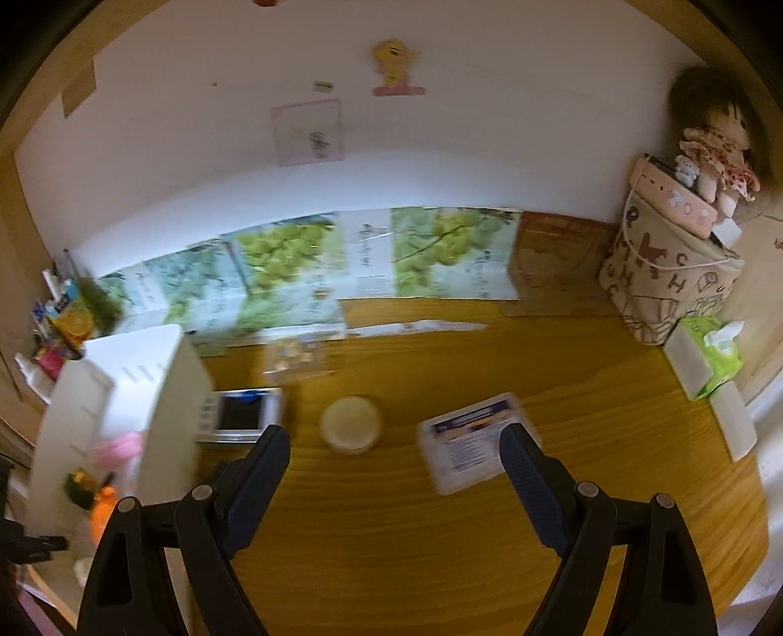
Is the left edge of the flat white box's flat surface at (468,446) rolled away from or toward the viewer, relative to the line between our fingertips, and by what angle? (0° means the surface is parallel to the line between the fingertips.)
away from the viewer by 2°
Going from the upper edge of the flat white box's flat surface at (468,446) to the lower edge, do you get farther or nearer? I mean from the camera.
nearer
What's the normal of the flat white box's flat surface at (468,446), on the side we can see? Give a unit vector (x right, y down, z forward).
(-0.04, -0.69, -0.72)
